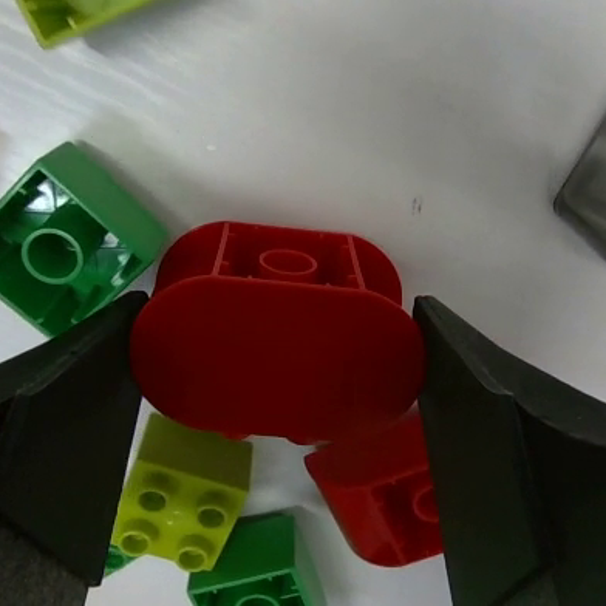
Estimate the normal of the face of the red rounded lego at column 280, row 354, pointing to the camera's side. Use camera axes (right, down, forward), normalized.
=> (0.01, 0.45, -0.89)
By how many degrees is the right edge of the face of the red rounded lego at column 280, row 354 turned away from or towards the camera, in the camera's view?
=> Towards the camera by 2 degrees.
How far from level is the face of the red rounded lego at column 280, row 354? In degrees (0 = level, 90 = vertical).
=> 1 degree.
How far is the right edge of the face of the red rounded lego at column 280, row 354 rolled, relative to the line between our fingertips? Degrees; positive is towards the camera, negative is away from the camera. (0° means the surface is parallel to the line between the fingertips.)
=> -1
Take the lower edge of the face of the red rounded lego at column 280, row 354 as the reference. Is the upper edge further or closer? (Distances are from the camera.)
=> Closer.
